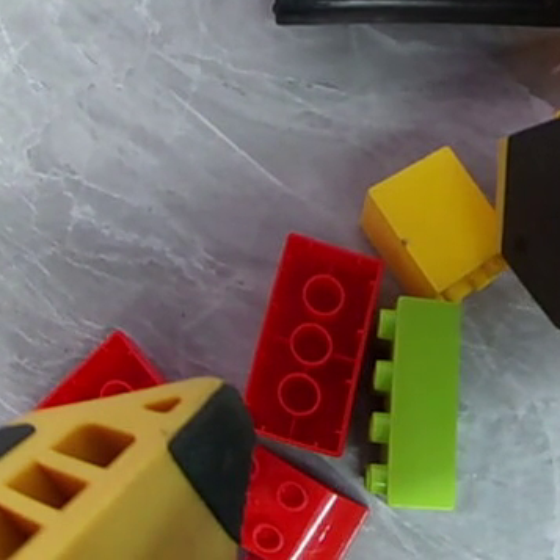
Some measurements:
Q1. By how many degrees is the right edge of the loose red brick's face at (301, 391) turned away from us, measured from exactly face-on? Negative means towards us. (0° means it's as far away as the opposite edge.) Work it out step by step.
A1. Normal (right, down, forward): (-0.02, -0.28, -0.96)
Result: 0

